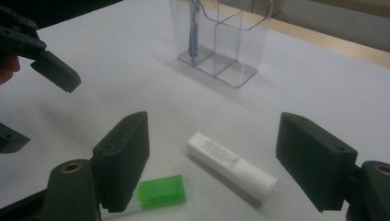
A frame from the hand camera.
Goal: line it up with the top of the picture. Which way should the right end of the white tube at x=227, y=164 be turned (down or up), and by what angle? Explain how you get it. Ends: right x=270, y=191; left x=189, y=139
Result: turn it up by 33°
